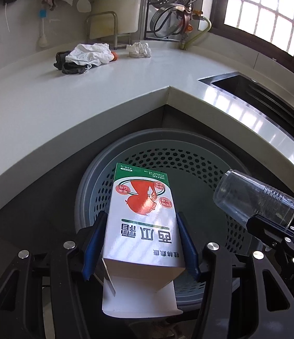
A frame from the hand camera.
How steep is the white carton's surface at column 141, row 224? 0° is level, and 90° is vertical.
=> 22 degrees
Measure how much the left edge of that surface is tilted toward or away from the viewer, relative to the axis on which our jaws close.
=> 15 degrees toward
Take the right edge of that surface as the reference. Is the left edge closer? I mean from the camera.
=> Yes
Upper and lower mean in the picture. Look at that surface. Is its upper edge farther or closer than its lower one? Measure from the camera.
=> Farther
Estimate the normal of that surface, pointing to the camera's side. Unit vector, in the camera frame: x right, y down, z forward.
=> (0.29, -0.81, -0.51)
